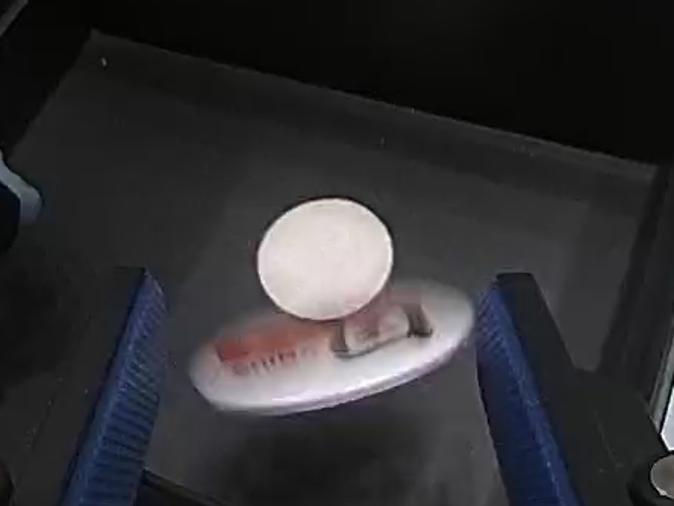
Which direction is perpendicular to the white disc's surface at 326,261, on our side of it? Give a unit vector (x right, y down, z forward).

[-0.15, -0.48, -0.86]

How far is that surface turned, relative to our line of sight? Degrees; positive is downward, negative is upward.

-29

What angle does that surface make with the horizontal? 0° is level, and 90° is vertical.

2 degrees

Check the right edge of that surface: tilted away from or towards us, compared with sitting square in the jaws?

Towards us

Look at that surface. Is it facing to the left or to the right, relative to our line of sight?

To the left

